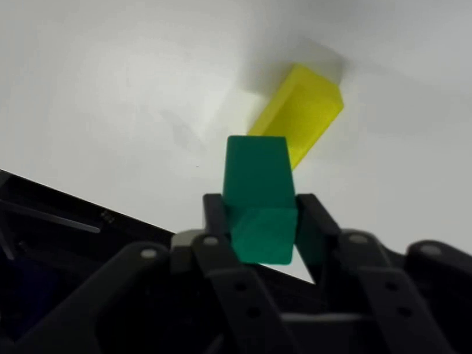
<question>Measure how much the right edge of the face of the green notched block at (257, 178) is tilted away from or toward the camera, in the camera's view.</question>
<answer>5 degrees away from the camera.</answer>
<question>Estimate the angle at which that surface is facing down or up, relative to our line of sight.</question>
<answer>56 degrees up.</answer>
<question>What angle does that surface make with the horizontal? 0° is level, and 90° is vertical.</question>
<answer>89 degrees.</answer>
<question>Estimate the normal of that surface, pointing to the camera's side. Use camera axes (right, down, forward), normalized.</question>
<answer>(0.02, -0.83, -0.56)</answer>
